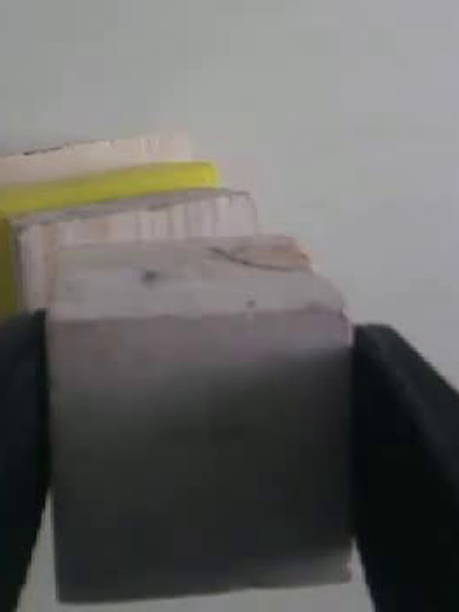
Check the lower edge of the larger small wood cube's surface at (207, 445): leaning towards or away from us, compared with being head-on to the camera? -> away
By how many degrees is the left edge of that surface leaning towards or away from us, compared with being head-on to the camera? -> towards by 5°
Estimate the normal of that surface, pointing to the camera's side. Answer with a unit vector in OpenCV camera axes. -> x=0.11, y=0.26, z=-0.96
